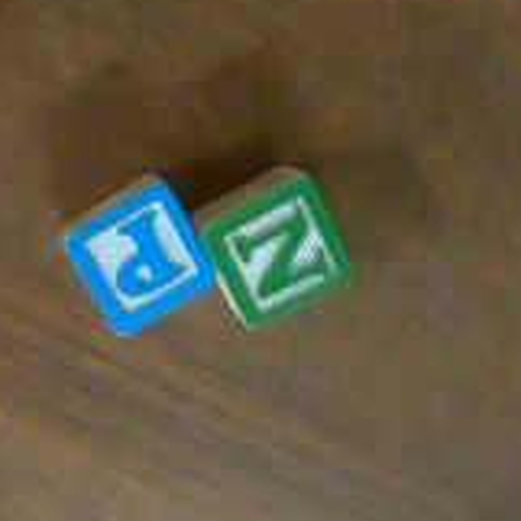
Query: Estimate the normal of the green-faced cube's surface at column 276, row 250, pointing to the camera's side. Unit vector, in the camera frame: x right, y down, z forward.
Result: x=0.16, y=0.15, z=-0.98
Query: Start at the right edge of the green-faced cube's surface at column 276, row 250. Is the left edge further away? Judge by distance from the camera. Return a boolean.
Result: false
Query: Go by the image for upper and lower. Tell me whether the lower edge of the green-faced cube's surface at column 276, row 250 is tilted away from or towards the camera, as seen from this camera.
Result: away
